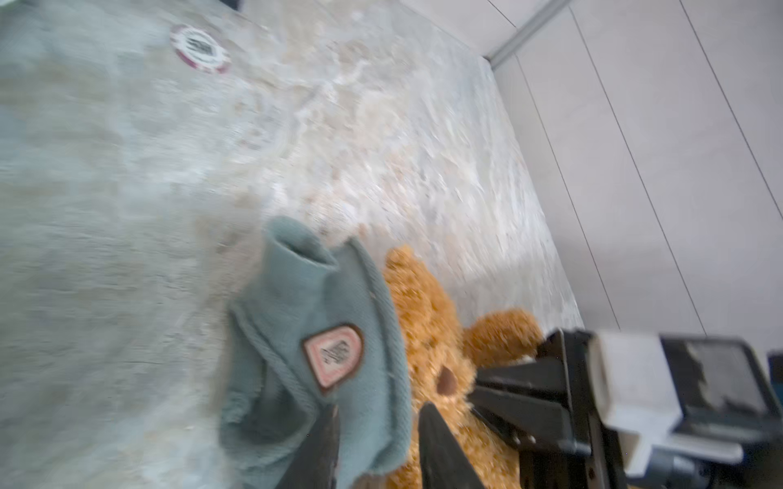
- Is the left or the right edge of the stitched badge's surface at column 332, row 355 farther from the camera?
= The left edge.
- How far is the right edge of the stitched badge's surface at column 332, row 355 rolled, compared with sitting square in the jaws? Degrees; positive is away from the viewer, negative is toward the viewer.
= -8
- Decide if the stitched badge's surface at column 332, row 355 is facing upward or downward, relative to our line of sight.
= Upward.
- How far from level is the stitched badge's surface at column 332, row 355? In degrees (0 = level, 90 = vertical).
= 45°.
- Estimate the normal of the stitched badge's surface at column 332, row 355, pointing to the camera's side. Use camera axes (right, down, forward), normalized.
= x=-0.08, y=-0.50, z=-0.86
